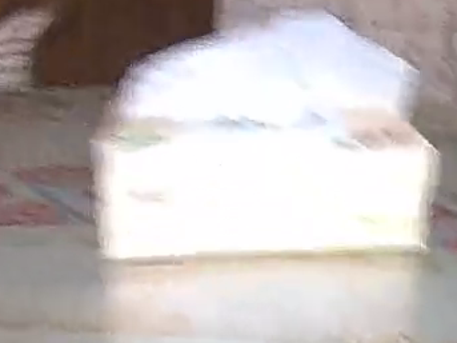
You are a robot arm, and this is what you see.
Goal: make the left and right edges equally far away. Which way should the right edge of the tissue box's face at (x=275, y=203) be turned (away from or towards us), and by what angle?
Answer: Turn it 7 degrees towards us
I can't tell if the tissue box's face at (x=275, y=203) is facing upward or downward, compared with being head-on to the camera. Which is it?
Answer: Downward
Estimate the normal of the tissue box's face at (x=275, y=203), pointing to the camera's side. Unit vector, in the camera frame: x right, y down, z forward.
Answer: x=0.07, y=0.30, z=-0.95
